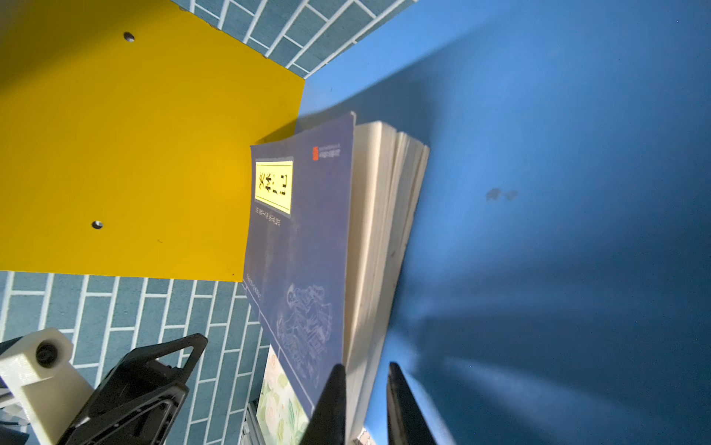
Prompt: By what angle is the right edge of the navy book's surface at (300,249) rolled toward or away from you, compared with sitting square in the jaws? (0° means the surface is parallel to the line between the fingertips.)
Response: 56 degrees toward me

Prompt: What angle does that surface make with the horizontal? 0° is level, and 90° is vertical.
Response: 7 degrees

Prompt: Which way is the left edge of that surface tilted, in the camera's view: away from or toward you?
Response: away from me

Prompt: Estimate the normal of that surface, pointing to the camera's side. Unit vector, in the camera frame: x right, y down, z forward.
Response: [-0.83, -0.04, -0.55]

